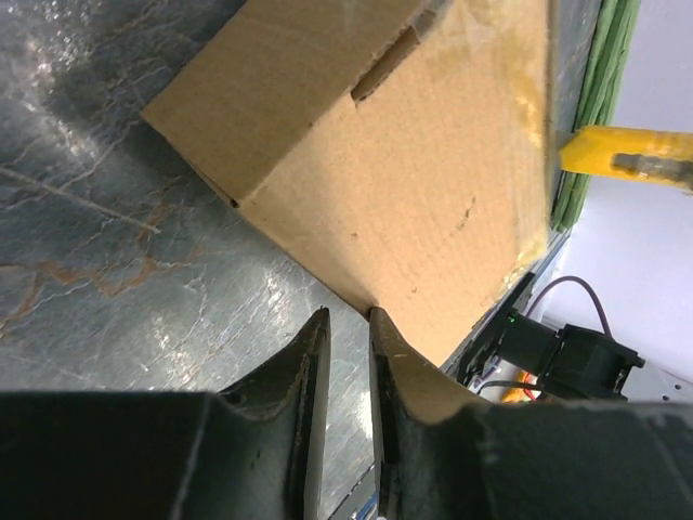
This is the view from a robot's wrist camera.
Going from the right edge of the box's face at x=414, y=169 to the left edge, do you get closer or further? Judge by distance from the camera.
Closer
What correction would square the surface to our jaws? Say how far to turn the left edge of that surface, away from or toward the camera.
Turn it 40 deg away from the camera
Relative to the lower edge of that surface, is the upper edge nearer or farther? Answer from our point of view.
Nearer
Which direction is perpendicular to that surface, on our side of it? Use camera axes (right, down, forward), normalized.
[0.64, 0.51, -0.58]
